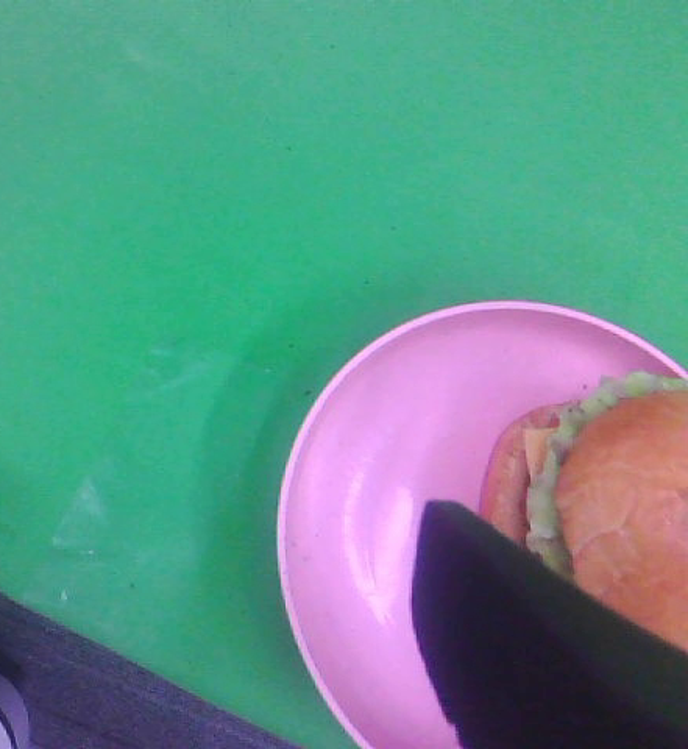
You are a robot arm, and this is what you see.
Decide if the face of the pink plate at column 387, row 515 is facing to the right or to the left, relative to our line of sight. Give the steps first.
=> Normal (right, down, forward): (0.29, -0.15, -0.94)
Result: To the right.
